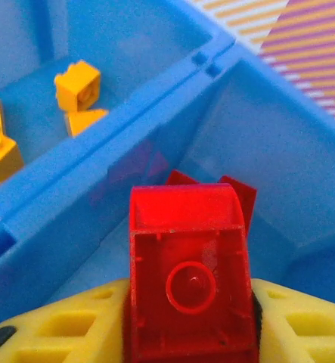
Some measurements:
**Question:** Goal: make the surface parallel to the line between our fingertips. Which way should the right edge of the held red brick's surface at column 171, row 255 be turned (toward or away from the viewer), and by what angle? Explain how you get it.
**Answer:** Normal (right, down, forward): (0.06, -0.25, -0.97)
Line between the fingertips: (1.00, -0.01, -0.07)
Result: Turn it toward the viewer by 8 deg

